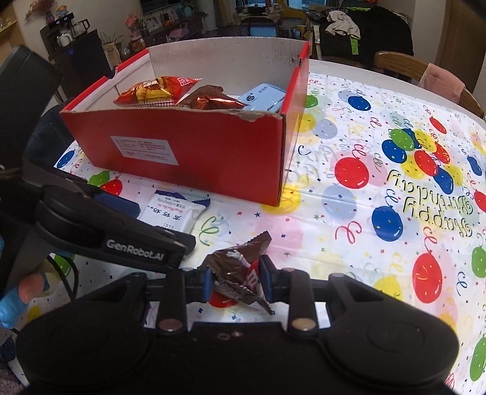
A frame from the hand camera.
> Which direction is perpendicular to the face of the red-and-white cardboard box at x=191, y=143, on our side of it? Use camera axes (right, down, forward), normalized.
(-0.31, 0.81, -0.50)
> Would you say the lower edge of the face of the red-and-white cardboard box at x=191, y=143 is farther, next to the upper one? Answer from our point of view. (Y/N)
Y
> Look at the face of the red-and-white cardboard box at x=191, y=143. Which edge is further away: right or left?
The left edge
